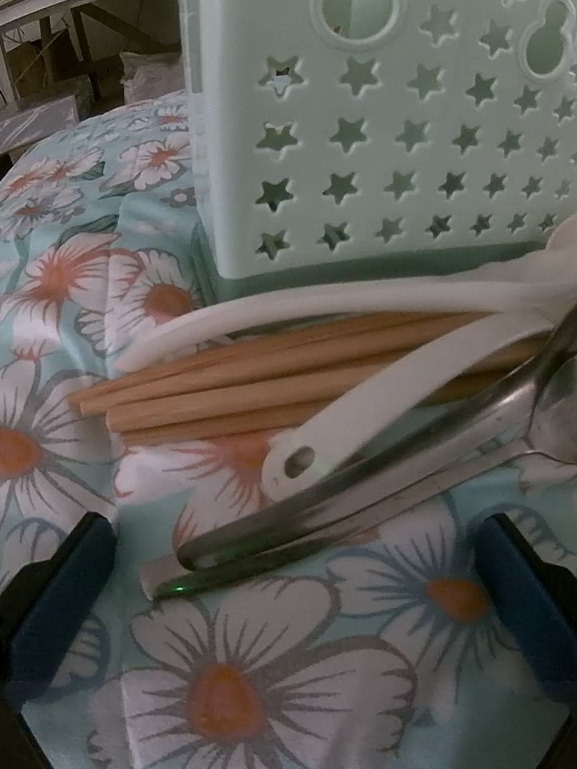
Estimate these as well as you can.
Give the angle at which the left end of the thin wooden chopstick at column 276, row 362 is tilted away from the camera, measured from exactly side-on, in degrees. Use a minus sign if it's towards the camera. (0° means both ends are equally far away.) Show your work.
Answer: Ends: left column 76, row 409; right column 477, row 321
Axis, right to left (right, down, forward): (-0.98, 0.21, 0.05)
Result: 5
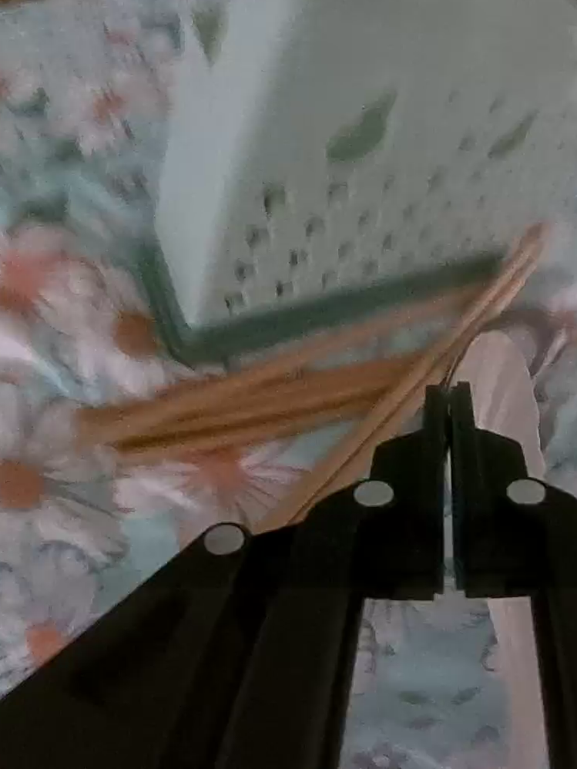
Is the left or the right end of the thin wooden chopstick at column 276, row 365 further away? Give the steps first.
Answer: Ends: right column 477, row 287; left column 79, row 440
Axis, left to right (right, down, forward): (0.88, -0.36, 0.31)
Result: Right
